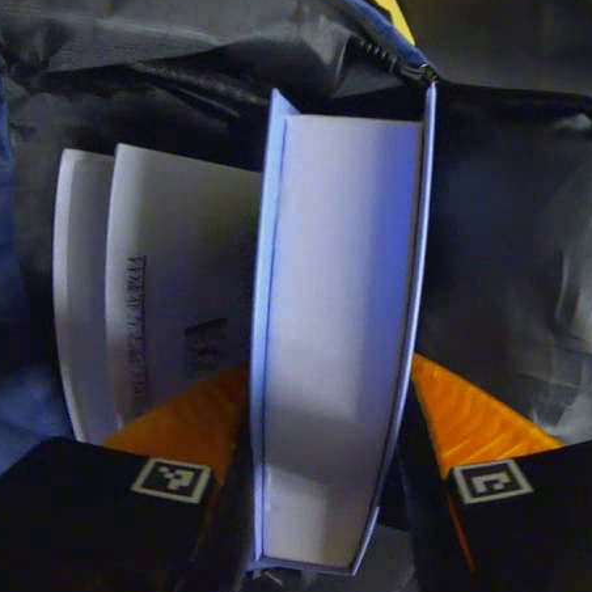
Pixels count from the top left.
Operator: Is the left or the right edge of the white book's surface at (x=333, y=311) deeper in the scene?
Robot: The left edge
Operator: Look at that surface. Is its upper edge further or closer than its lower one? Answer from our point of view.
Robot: Closer
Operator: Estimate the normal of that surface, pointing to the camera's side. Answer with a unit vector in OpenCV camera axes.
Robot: (-0.23, 0.21, -0.95)
